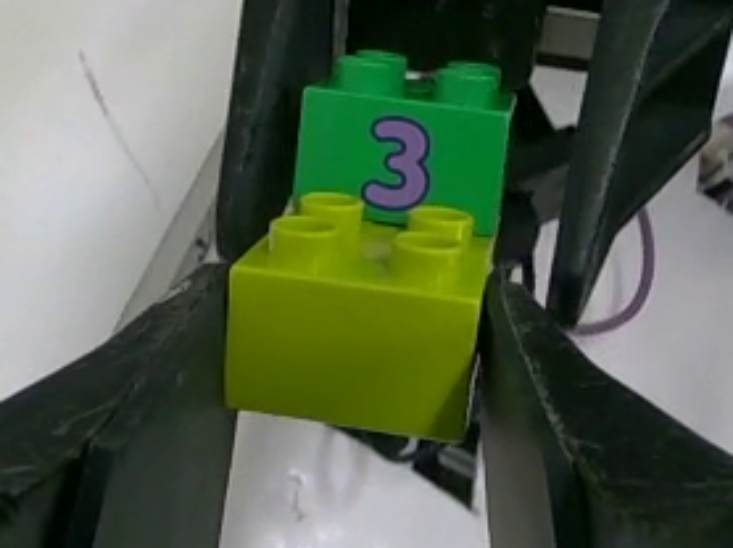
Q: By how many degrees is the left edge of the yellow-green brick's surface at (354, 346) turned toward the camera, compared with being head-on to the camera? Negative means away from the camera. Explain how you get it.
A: Normal (right, down, forward): x=-0.14, y=0.36, z=-0.92
Result: -10
